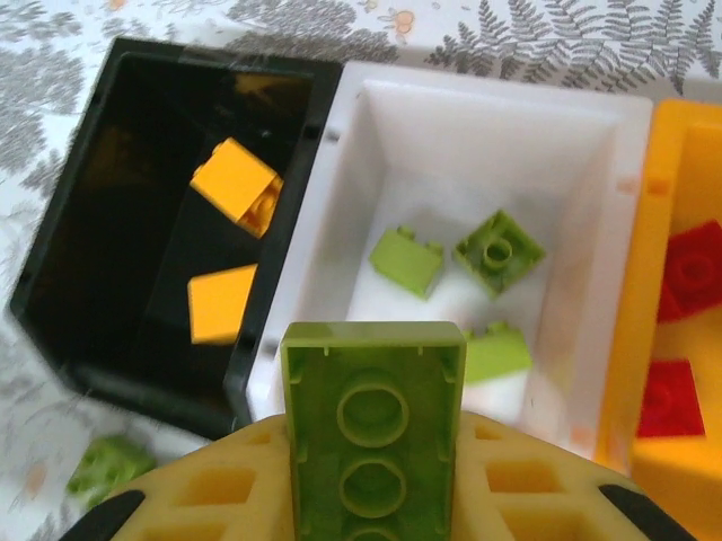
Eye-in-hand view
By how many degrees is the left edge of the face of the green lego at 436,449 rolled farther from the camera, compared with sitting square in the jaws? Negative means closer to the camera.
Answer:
1
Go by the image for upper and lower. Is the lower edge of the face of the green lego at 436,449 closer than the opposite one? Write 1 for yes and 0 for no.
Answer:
0
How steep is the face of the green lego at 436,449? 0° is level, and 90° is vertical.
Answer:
24 degrees.
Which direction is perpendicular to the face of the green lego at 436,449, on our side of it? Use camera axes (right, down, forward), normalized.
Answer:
[-0.01, 0.17, -0.99]
